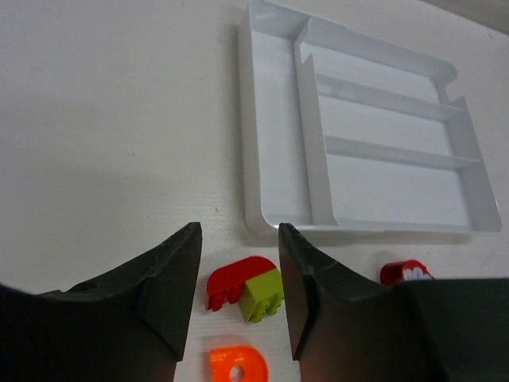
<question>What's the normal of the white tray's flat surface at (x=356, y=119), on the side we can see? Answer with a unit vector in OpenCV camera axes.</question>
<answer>x=0.35, y=-0.31, z=-0.88</answer>
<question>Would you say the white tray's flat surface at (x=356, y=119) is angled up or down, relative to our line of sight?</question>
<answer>up</answer>
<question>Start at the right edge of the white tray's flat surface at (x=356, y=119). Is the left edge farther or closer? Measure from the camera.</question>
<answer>closer</answer>
